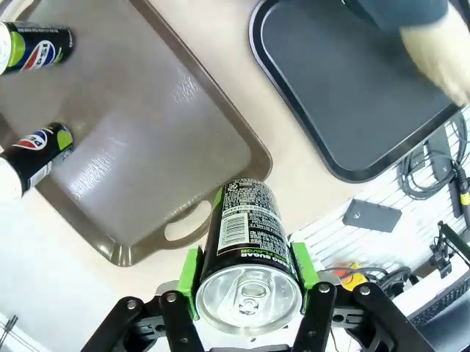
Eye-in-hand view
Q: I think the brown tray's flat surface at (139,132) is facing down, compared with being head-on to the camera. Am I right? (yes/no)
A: yes
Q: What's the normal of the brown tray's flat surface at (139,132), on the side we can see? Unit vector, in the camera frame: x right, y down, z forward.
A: [0.03, 0.44, -0.90]
